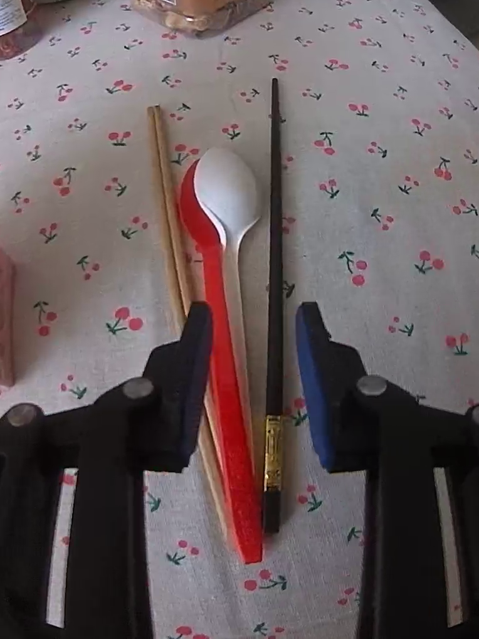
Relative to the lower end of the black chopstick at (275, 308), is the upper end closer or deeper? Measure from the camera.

Deeper.

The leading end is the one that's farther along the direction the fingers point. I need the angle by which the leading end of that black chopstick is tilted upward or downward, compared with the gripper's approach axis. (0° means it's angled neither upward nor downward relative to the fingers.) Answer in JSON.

{"direction": "up", "degrees": 44}

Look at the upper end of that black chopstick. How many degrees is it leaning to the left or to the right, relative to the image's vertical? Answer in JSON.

{"direction": "right", "degrees": 1}

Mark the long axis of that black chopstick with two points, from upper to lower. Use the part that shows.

(275, 78) and (270, 535)

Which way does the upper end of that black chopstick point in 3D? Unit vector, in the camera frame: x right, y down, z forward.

[0.04, -0.96, 0.27]

